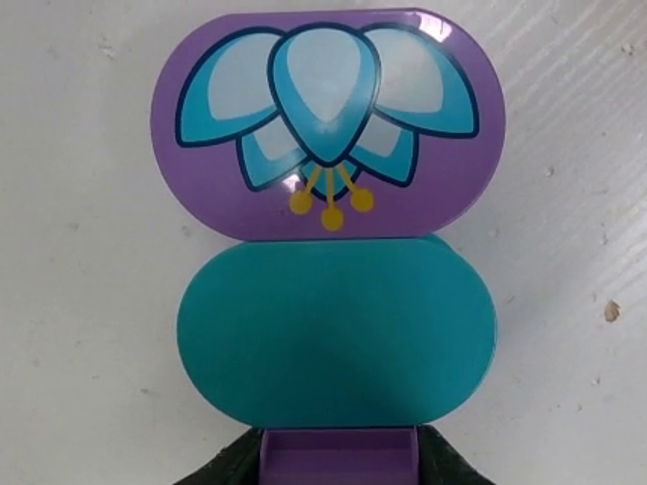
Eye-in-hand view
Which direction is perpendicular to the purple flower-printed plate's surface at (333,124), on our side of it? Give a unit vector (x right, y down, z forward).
[-0.08, 0.12, -0.99]
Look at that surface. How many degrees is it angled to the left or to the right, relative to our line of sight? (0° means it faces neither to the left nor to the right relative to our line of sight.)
To the left by 3 degrees.
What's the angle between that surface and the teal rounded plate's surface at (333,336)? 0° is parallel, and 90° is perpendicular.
1 degree.
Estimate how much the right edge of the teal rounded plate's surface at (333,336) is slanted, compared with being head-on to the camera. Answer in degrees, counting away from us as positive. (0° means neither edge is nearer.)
-3
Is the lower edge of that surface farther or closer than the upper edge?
Farther.
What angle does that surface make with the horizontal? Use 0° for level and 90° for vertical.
11 degrees.
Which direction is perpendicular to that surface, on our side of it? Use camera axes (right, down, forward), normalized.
[-0.06, 0.10, -0.99]
